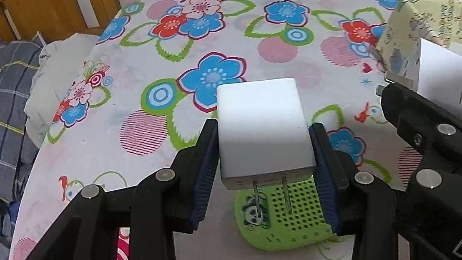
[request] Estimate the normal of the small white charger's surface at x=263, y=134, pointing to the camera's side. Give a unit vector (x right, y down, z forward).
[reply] [-0.10, -0.41, -0.91]
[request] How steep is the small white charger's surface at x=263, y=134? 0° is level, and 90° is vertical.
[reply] 9 degrees
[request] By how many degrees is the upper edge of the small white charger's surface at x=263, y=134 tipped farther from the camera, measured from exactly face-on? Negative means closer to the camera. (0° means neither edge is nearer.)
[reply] 23
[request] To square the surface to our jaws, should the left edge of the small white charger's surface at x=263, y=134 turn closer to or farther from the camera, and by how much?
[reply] turn it closer to the camera by 1 degree
